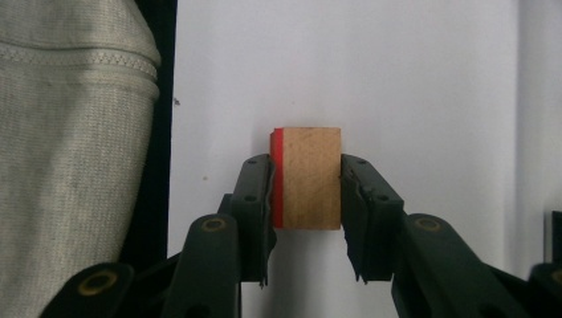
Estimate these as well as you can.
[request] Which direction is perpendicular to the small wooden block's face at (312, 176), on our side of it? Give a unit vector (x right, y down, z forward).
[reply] (0.04, 0.03, -1.00)
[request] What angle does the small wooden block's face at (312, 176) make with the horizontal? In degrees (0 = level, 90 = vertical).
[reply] 4 degrees.
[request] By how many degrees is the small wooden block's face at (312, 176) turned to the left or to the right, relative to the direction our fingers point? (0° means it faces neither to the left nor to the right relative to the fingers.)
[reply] 2 degrees right.
